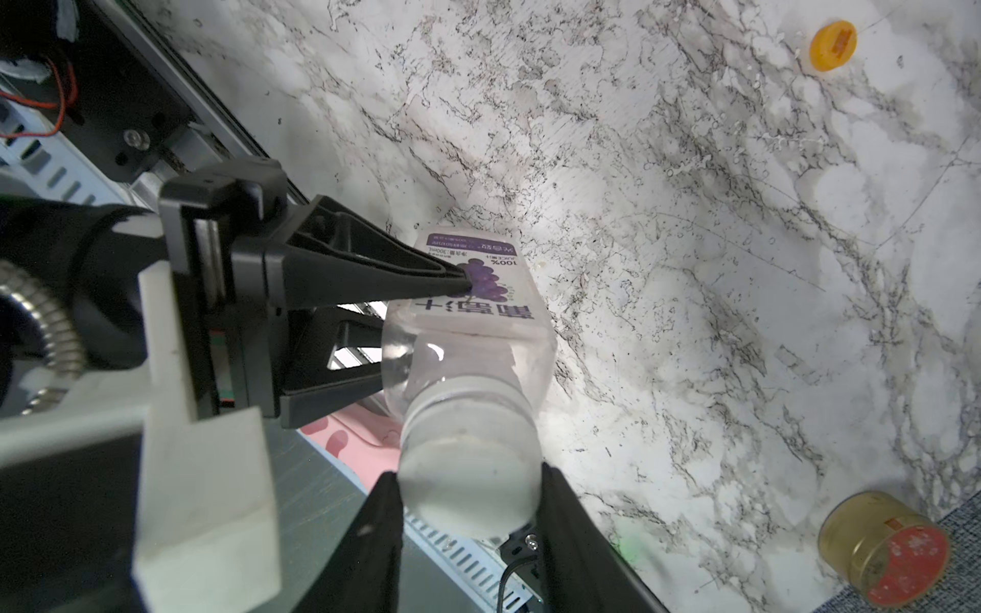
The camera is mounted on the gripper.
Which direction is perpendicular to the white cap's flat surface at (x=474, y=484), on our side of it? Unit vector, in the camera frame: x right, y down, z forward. x=0.01, y=0.29, z=-0.96
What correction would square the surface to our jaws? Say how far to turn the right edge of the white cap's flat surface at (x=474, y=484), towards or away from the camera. turn it away from the camera by 1 deg
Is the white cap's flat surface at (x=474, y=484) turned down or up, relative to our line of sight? down
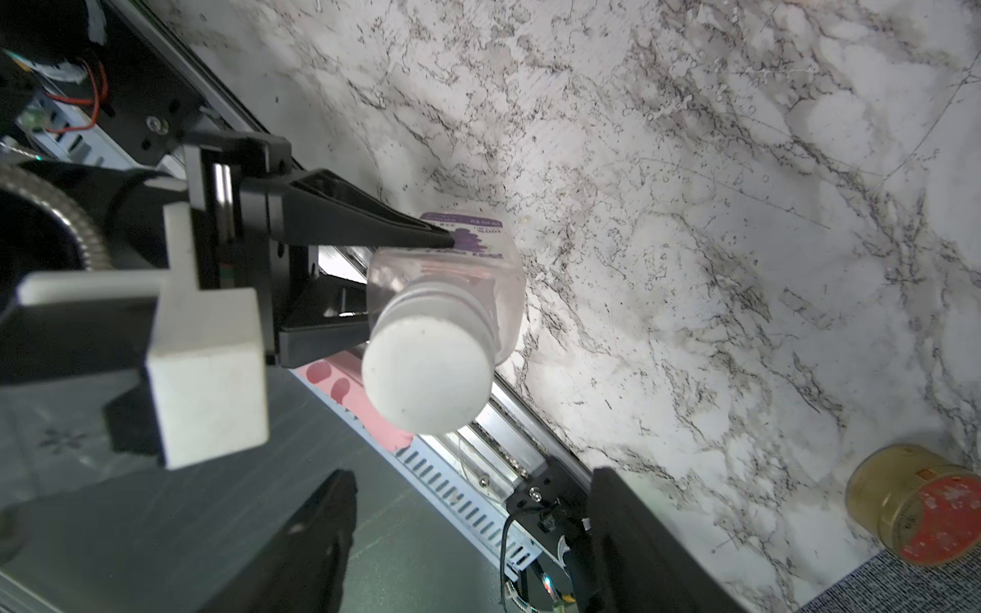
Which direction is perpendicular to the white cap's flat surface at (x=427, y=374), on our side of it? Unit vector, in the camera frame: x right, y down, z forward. x=0.01, y=0.44, z=-0.90
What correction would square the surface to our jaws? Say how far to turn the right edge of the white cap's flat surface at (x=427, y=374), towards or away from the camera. turn it away from the camera by 1 deg
